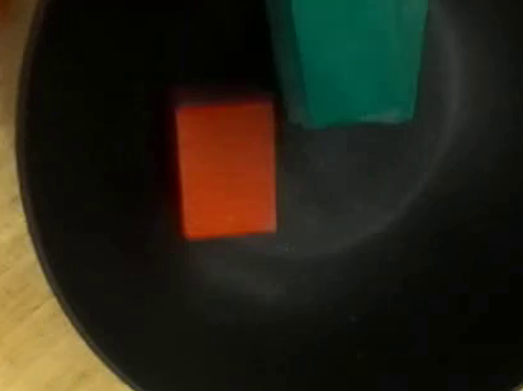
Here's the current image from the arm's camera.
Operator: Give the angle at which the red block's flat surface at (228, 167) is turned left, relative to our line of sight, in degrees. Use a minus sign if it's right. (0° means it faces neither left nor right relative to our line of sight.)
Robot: -10
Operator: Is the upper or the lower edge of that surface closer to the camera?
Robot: Upper.
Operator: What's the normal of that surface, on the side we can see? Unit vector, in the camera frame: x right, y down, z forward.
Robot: [0.20, 0.24, -0.95]
